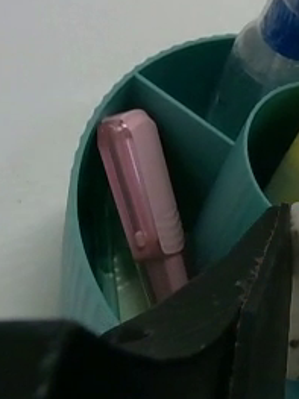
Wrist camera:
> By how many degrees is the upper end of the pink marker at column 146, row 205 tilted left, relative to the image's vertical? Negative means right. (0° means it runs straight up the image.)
16
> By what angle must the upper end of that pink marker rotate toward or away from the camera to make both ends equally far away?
Turn it 11° away from the camera
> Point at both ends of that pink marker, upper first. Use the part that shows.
column 119, row 113 and column 173, row 297
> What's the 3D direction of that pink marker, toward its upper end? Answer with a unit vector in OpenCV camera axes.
x=-0.27, y=-0.95, z=-0.17
